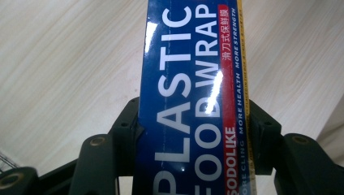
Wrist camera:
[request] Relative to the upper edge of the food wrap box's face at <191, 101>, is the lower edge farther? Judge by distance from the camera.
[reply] no
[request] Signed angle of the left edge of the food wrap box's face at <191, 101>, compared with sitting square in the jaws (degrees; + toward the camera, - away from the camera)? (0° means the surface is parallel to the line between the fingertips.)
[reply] -5
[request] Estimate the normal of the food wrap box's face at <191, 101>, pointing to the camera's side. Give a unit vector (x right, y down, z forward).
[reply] x=-0.09, y=-0.25, z=-0.96
